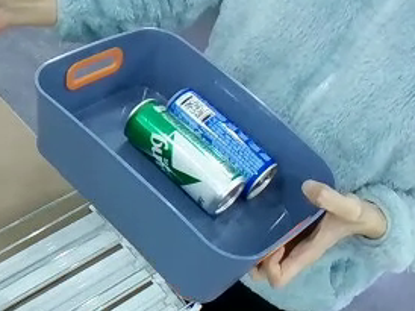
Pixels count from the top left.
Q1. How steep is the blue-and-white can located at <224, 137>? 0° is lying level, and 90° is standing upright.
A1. 2°.

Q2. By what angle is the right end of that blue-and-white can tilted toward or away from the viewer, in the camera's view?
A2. 14° toward.

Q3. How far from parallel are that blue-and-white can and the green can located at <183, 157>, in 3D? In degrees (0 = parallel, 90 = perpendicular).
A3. 1°.

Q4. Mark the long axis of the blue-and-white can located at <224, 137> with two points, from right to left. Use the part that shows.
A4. <272, 180> and <174, 96>

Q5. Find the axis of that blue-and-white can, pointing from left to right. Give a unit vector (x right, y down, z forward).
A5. x=0.72, y=0.64, z=-0.24

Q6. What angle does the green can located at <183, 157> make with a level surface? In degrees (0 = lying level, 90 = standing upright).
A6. 3°.

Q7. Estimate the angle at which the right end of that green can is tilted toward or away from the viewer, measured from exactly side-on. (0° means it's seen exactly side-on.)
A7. 16° toward.

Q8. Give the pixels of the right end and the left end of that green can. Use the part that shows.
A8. <232, 204> and <132, 112>

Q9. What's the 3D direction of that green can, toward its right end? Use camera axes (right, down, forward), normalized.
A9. x=0.71, y=0.66, z=-0.23

